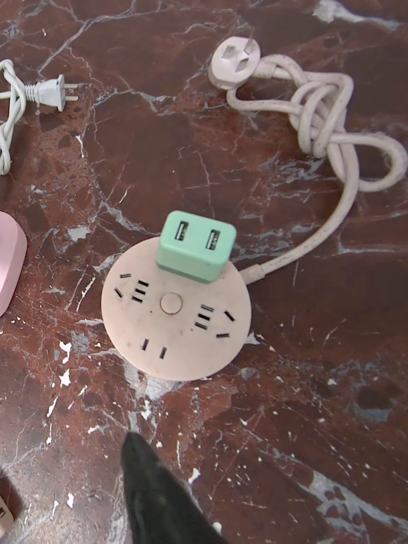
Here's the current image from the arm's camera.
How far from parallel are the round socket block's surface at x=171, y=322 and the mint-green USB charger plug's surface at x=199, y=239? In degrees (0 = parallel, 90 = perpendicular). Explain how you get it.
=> Normal (right, down, forward): x=0.17, y=-0.29, z=-0.94
Other normal: x=0.17, y=-0.32, z=-0.93
Result: 2 degrees.
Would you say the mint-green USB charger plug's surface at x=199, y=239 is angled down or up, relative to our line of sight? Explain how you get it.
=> Normal (right, down, forward): x=0.17, y=-0.32, z=-0.93
Result: Up.
